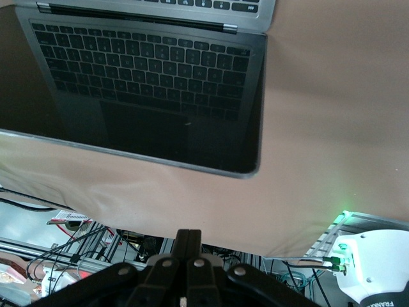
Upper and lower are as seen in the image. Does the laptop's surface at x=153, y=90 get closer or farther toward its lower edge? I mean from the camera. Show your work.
Normal (right, down, forward): (0.04, -0.72, -0.70)
Result: Closer
